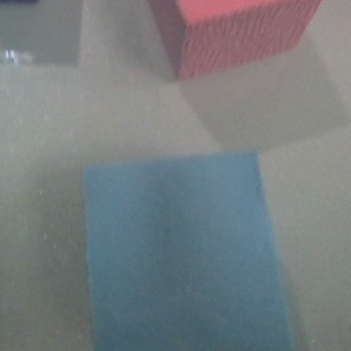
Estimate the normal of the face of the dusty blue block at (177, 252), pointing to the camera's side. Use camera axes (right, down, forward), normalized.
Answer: x=0.04, y=-0.27, z=-0.96
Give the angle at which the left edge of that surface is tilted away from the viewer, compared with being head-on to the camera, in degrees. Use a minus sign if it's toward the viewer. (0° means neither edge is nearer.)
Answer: -3
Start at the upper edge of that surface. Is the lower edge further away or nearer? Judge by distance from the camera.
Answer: Nearer
